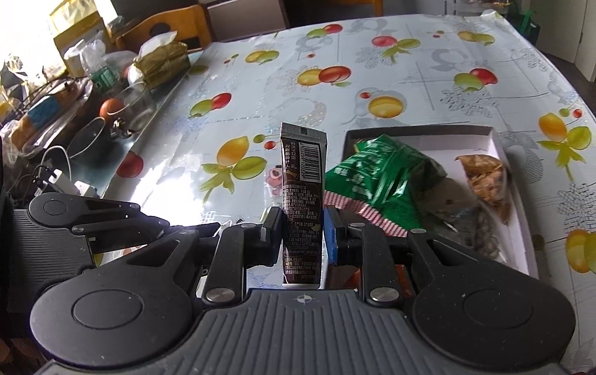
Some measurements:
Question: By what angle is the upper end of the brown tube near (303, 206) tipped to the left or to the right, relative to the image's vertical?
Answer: 0 degrees.

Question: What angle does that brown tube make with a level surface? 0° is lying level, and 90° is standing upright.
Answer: 37 degrees.

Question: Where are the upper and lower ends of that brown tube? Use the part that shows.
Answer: (303, 122) and (303, 289)

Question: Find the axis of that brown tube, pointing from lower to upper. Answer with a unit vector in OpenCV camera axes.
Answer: [0.00, -1.00, -0.04]

